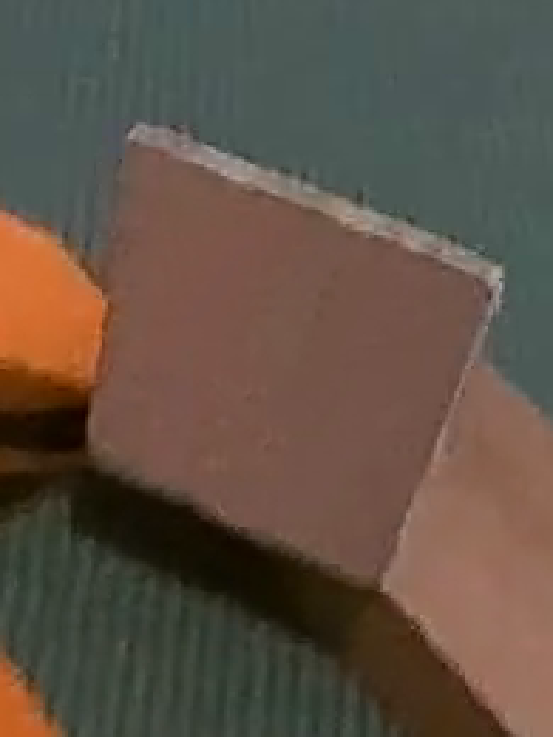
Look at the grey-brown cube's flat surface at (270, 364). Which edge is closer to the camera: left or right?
the right edge

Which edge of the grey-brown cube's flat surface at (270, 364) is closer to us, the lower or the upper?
the upper edge

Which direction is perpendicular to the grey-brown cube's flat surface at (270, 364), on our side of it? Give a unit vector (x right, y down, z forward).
x=-0.35, y=0.65, z=-0.68

